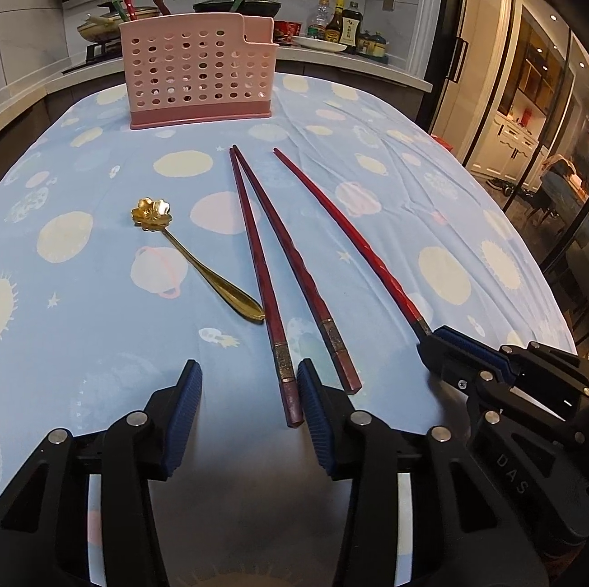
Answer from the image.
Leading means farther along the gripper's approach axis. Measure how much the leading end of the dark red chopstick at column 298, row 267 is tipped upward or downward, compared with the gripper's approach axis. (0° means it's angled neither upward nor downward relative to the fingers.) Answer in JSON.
{"direction": "up", "degrees": 41}

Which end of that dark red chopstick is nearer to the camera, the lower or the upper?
the lower end

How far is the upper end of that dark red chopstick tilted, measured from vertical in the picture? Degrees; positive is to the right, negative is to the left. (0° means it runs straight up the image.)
-26

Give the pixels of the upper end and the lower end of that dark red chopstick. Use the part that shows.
column 233, row 145 and column 354, row 393

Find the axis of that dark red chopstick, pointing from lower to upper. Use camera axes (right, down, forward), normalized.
(-0.35, -0.80, 0.48)

